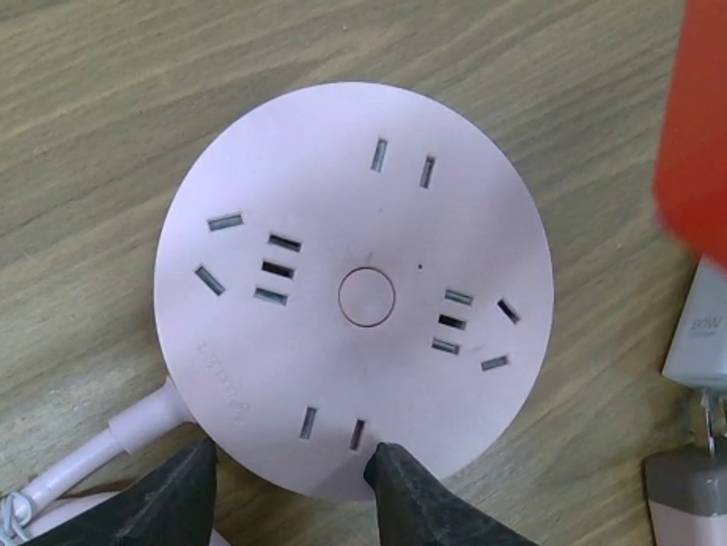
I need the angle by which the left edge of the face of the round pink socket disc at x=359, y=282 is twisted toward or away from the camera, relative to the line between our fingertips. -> 11° toward
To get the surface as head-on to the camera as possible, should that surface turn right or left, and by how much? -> Turn it 14° left
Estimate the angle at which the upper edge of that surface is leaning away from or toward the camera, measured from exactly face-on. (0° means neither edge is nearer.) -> 6° away
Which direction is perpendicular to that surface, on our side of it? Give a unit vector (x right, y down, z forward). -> x=0.25, y=-0.11, z=-0.96
